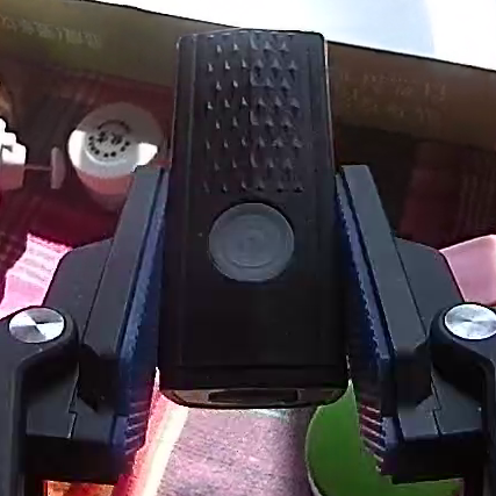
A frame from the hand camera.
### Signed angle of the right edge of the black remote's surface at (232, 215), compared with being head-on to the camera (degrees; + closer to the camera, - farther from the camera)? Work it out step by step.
Normal (right, down, forward): (-0.04, -0.30, -0.95)
Result: 4

